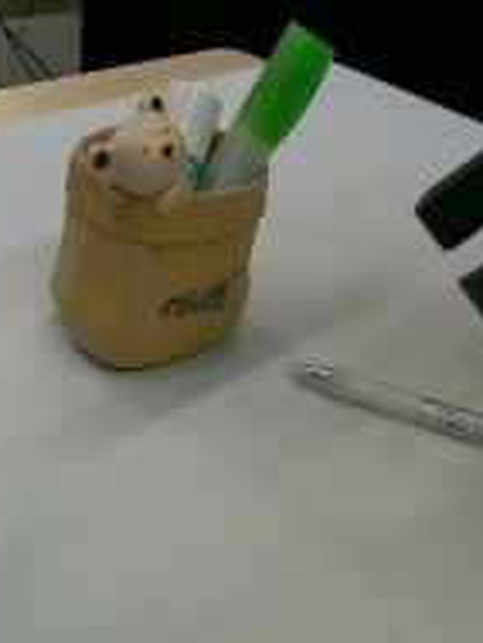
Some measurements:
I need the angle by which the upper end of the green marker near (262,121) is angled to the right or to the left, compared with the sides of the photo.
Right by 34°

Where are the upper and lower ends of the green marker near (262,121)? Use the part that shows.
(318,38) and (211,197)

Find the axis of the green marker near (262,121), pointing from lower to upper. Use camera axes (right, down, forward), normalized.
(0.57, -0.76, -0.31)

